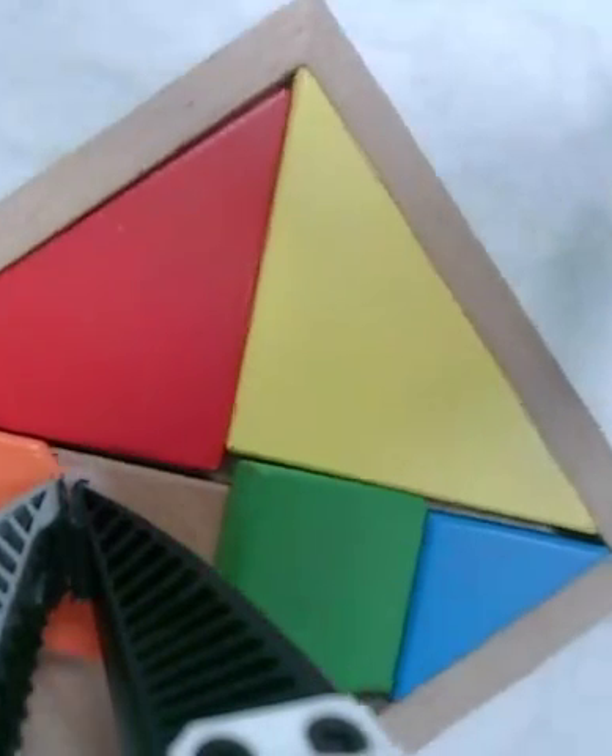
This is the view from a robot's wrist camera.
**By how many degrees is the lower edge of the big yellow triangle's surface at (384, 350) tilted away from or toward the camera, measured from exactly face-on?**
0 degrees

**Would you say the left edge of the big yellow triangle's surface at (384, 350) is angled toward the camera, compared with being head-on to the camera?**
Yes

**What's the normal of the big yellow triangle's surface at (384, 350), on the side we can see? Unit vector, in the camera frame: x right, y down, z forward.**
x=0.31, y=0.03, z=-0.95

